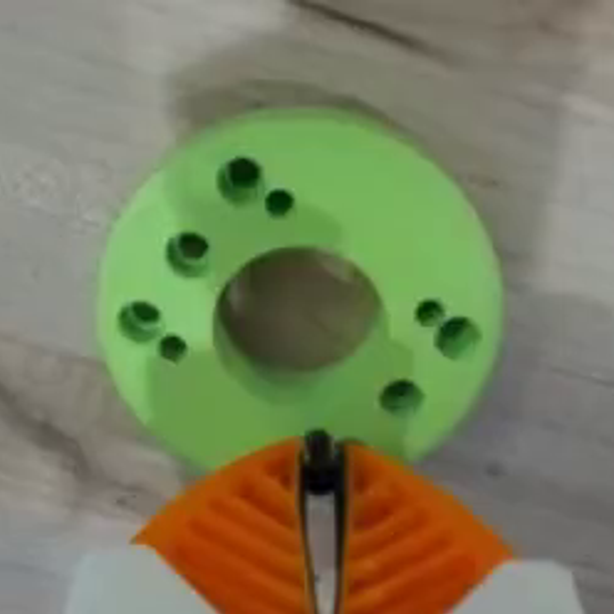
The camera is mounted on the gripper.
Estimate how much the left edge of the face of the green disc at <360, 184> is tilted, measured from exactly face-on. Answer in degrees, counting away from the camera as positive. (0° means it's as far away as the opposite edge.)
-4
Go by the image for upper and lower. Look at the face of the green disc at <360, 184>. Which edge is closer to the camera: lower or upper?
the upper edge
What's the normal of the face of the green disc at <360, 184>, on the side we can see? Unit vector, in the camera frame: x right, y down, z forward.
(0.01, 0.36, -0.93)
